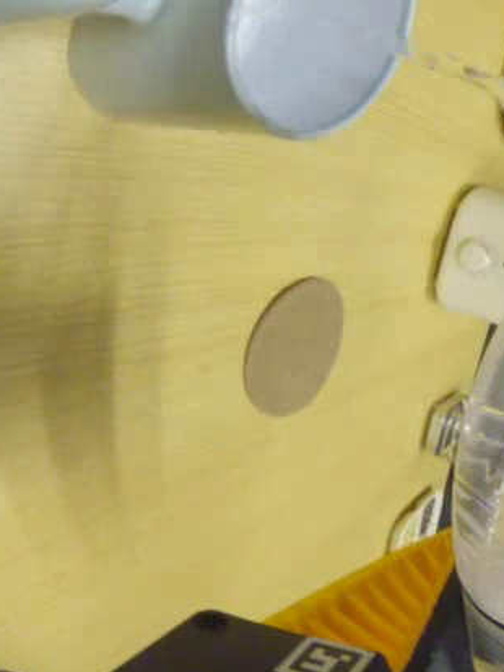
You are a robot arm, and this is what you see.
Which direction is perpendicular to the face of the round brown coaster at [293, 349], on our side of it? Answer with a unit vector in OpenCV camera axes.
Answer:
[0.70, 0.35, -0.62]
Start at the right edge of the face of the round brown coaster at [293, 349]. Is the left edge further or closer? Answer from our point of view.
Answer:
Closer.
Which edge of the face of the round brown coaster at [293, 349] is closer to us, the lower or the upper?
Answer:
The upper edge.
